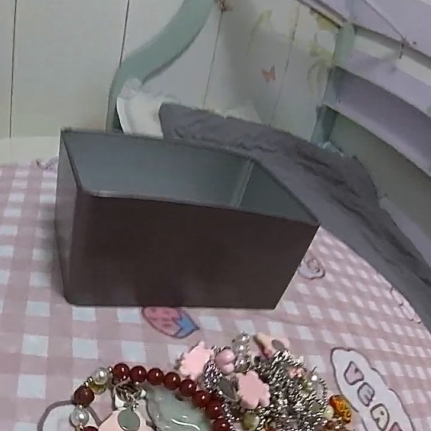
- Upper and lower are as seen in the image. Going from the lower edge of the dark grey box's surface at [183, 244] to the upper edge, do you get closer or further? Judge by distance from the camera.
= closer
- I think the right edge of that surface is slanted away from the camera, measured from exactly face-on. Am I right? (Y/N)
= Y
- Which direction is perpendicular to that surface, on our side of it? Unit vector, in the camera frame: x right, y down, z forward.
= [0.40, 0.52, -0.76]
